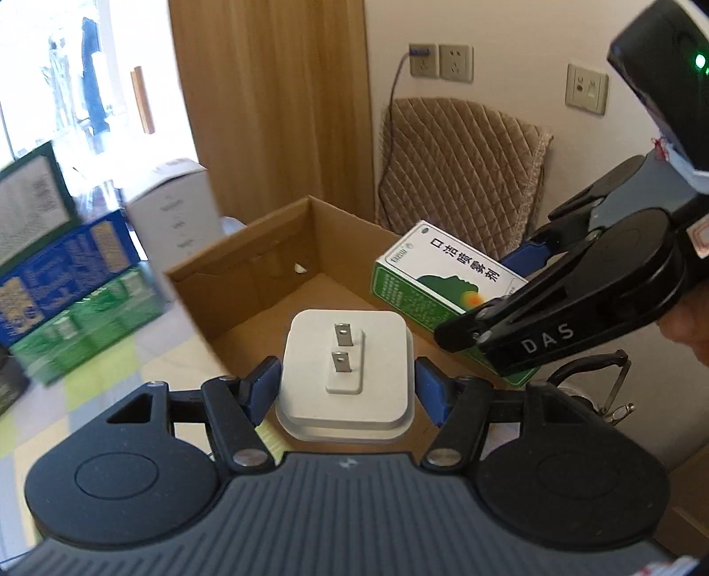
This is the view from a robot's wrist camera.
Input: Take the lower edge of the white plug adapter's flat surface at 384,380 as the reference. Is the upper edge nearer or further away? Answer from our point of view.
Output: Further away
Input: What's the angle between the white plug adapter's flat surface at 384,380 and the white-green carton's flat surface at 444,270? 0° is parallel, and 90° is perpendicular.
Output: 11°
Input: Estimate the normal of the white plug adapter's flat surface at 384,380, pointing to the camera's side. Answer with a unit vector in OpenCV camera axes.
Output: (-0.09, -0.72, -0.69)
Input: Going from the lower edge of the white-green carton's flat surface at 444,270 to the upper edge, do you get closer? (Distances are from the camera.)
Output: No
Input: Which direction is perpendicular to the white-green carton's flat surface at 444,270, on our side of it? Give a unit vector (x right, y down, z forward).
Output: (0.05, -0.63, -0.78)
